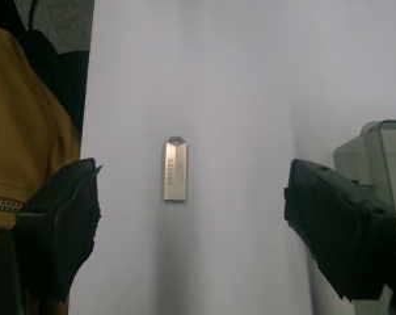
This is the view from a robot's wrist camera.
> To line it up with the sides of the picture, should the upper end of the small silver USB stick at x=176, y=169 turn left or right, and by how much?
turn it left by 1 deg
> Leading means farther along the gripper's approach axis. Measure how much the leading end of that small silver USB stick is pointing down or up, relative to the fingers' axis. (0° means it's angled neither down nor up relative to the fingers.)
up by 58 deg
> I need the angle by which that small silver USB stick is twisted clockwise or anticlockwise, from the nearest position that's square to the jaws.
clockwise by 1 deg
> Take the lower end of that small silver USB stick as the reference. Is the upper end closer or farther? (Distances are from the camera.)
farther
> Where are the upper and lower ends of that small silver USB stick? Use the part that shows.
x=176, y=137 and x=175, y=201
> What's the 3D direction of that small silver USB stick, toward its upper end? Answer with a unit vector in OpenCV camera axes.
[-0.01, -0.97, 0.26]
